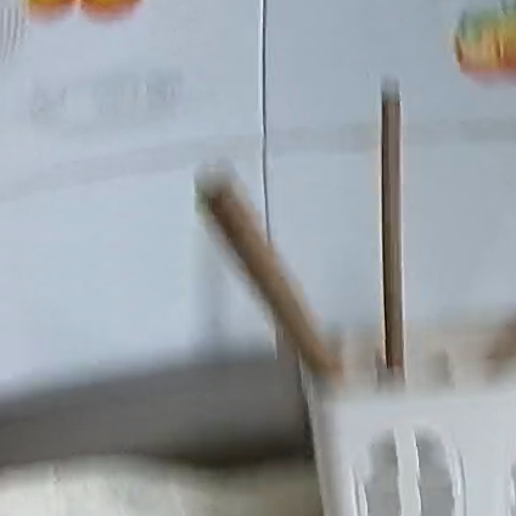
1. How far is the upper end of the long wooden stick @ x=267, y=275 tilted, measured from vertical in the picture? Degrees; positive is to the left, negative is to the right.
31
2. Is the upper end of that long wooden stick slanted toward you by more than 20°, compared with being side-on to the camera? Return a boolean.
True
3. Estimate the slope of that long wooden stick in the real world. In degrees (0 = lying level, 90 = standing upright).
62°
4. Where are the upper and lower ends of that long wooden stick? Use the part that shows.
x=204, y=169 and x=333, y=380
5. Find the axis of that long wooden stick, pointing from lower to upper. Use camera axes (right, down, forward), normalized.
(-0.47, -0.74, -0.47)
